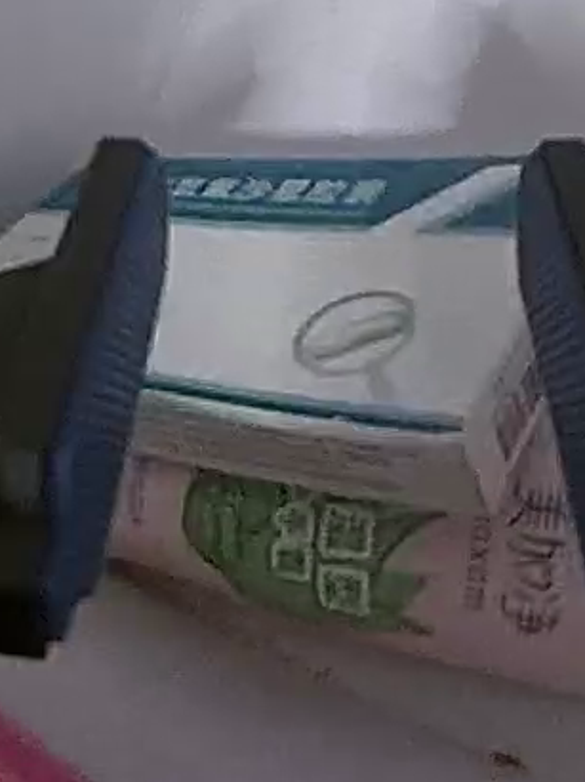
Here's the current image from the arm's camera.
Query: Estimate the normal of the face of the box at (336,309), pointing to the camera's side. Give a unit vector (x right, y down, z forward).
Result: (-0.38, -0.58, -0.72)
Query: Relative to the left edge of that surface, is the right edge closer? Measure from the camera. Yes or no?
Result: Yes.
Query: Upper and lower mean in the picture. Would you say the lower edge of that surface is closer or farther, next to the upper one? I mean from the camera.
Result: Closer.
